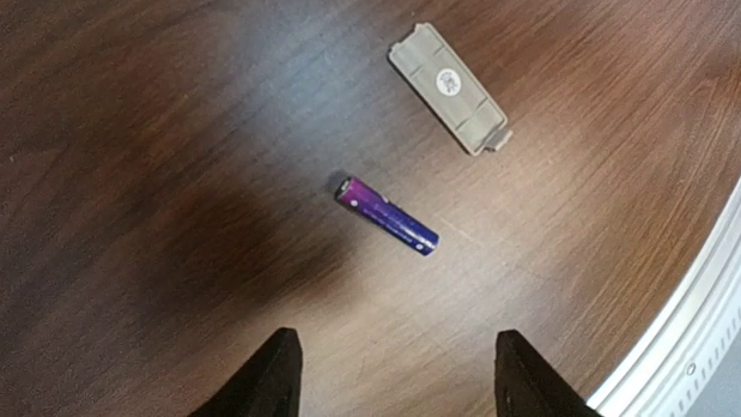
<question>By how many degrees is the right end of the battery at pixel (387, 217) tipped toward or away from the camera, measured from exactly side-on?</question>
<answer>Away by 18 degrees</answer>
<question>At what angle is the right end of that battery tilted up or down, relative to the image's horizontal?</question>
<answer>Down by 34 degrees</answer>
